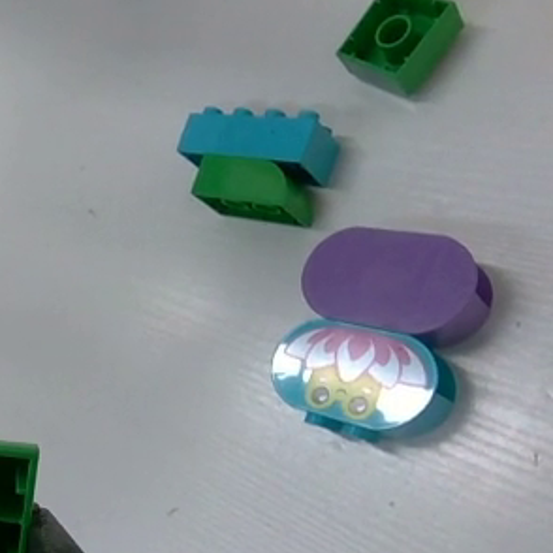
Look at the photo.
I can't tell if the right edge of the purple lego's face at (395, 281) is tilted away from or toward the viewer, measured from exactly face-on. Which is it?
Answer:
Toward.
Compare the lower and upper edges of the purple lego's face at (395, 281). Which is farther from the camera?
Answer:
Upper.
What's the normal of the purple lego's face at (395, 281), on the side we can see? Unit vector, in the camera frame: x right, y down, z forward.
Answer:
x=-0.37, y=-0.27, z=-0.89
